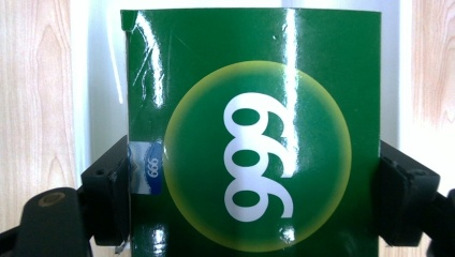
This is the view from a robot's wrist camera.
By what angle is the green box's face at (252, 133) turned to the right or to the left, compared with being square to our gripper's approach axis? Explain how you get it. Normal (right, down, forward): (0.02, 0.07, -1.00)
Fingers: (-0.01, -0.31, 0.95)
Result: Right by 1°
